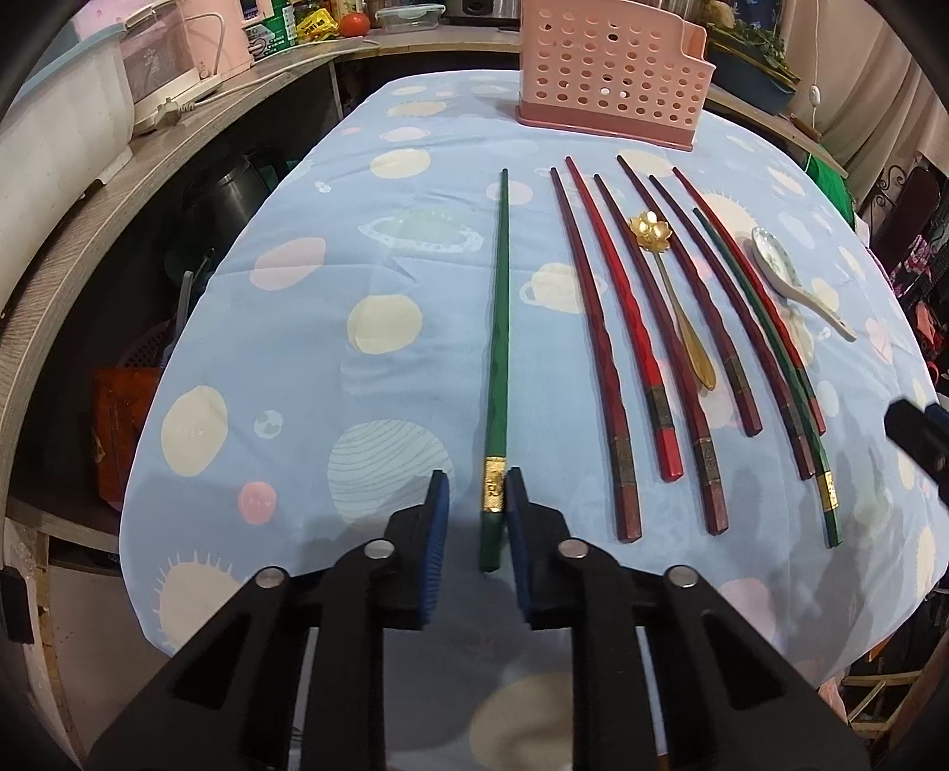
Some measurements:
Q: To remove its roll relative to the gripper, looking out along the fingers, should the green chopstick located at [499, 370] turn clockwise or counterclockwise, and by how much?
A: Turn it 5° counterclockwise
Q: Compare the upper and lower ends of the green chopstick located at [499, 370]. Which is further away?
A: The upper end
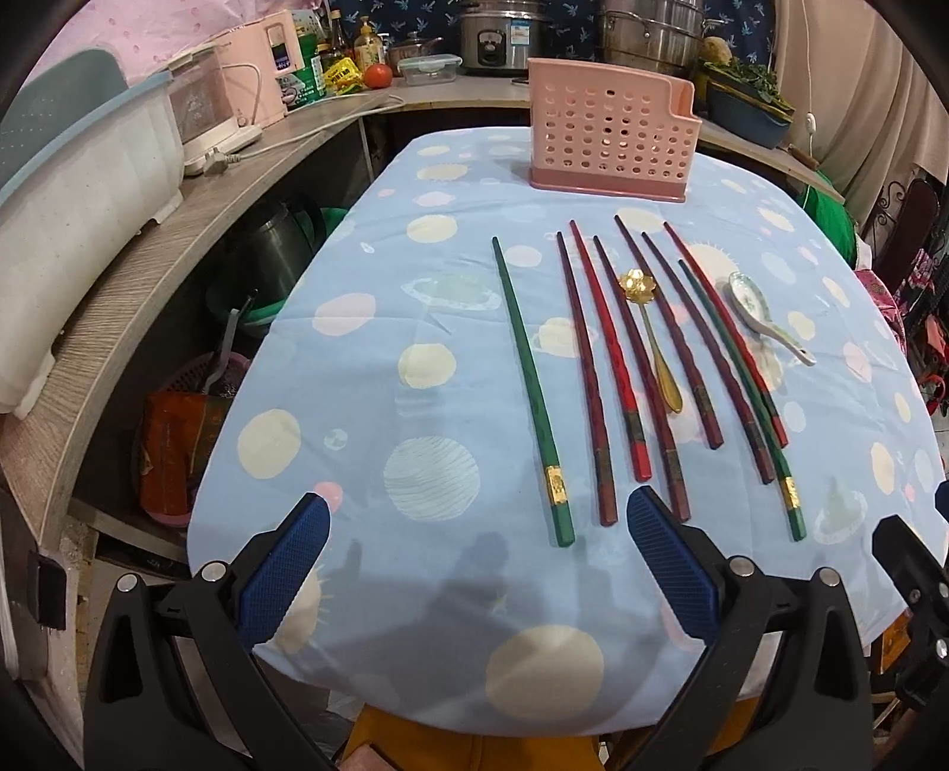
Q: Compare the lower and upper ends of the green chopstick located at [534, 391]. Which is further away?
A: The upper end
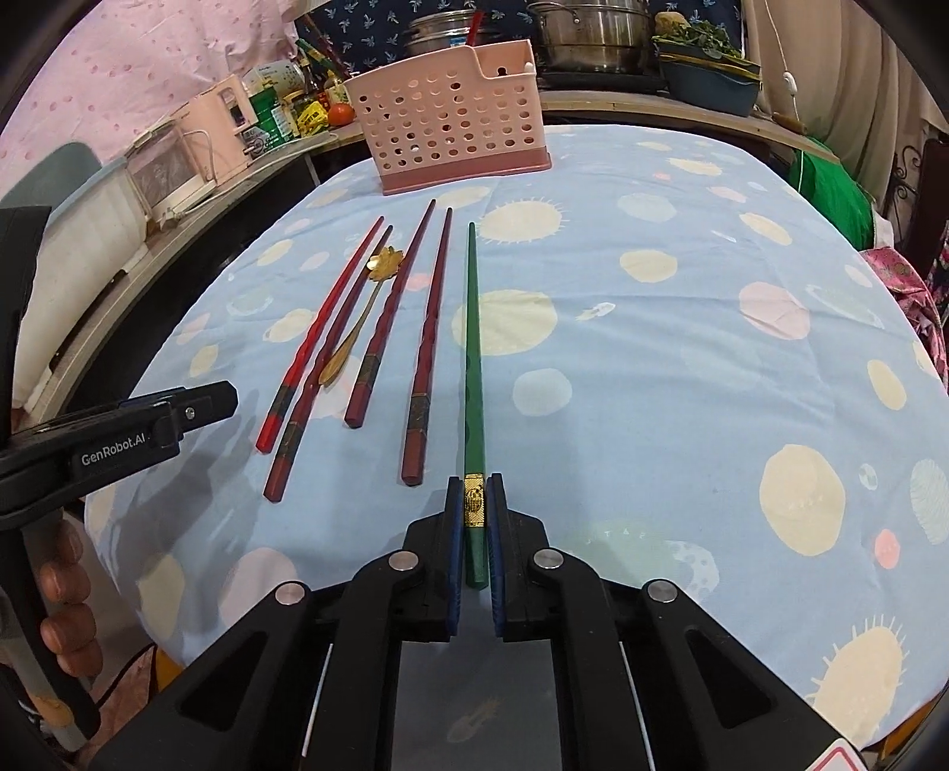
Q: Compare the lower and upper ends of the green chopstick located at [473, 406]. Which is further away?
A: The upper end
